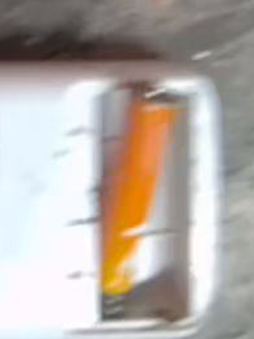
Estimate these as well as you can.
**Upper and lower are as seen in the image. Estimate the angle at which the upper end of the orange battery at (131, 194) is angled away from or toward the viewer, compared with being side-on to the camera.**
7° toward

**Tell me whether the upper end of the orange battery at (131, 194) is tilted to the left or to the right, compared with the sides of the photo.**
right

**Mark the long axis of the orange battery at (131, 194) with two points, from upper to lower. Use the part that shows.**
(153, 94) and (107, 298)

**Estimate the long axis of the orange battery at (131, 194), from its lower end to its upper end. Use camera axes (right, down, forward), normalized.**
[0.26, -0.96, -0.10]

